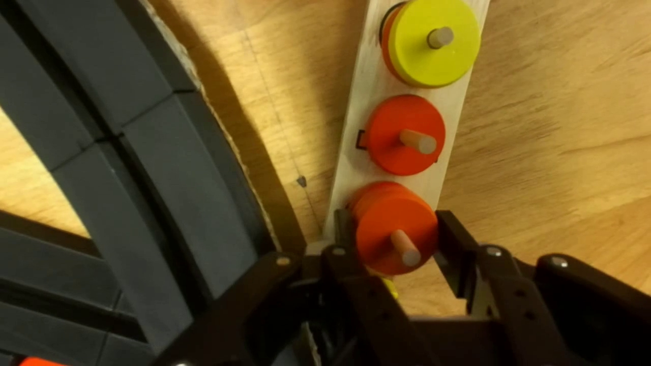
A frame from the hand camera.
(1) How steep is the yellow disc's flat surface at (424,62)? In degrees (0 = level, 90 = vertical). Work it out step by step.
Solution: Normal (right, down, forward): (0.04, 0.20, -0.98)
Up: (0.06, 0.23, -0.97)
Result: 2°
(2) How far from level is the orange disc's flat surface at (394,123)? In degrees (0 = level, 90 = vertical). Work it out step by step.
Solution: Normal (right, down, forward): (0.08, 0.17, -0.98)
Up: (0.06, 0.23, -0.97)
Result: 3°
